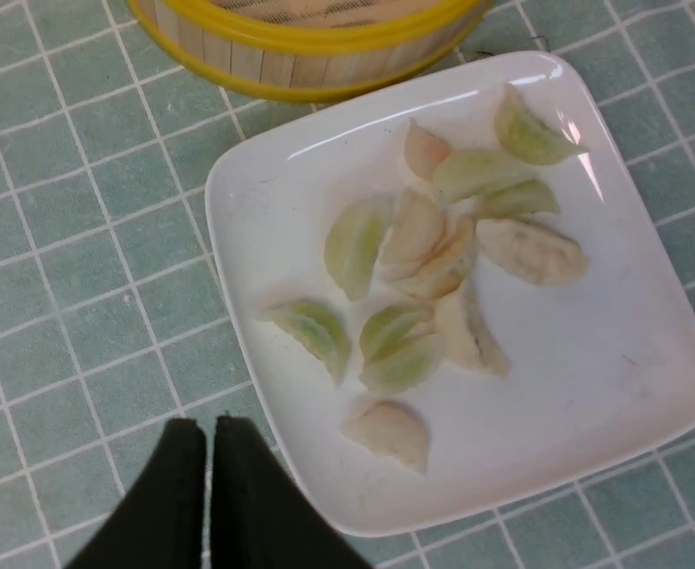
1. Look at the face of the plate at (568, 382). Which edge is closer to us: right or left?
left
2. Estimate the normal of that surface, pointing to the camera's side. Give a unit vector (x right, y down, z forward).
x=0.19, y=-0.17, z=-0.97
